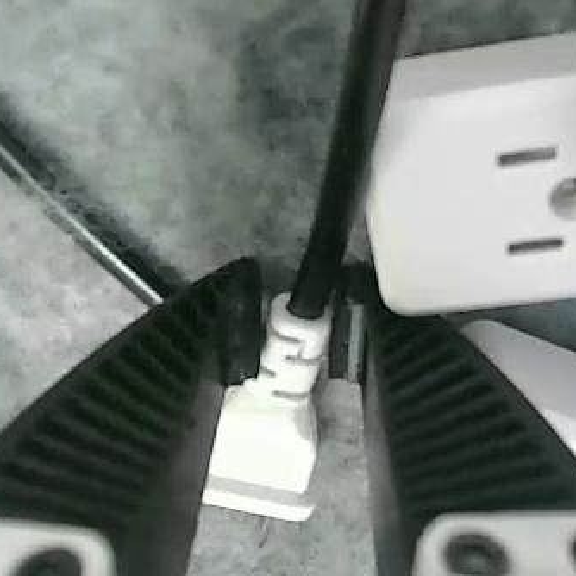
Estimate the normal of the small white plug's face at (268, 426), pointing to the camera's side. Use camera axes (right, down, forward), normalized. x=-0.13, y=0.59, z=-0.80
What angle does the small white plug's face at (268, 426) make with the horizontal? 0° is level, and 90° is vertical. 4 degrees
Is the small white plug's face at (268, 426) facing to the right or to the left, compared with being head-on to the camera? left
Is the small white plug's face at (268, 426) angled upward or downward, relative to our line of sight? down
